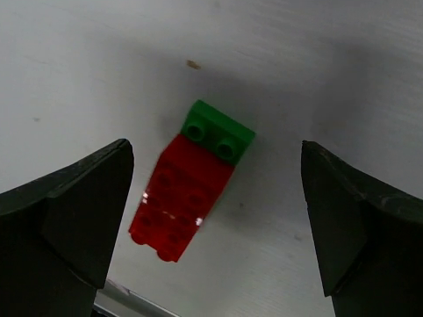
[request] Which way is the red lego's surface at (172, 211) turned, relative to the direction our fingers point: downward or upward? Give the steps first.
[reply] Normal (right, down, forward): x=-0.31, y=0.53, z=-0.78
Fingers: x=0.03, y=-0.85, z=0.52
Result: Up
